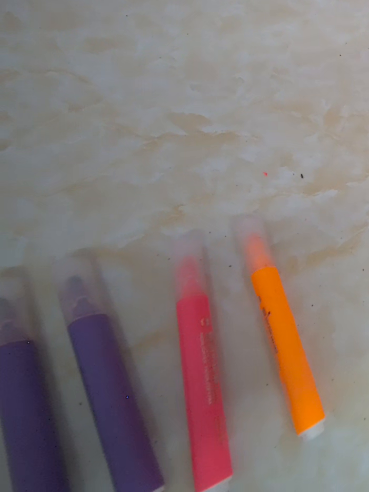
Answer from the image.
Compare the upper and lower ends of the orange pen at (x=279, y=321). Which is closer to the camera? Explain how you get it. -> Ends: upper (x=245, y=214); lower (x=316, y=435)
Axis, lower to upper (right, down, forward): [-0.21, -0.85, 0.48]
Result: lower
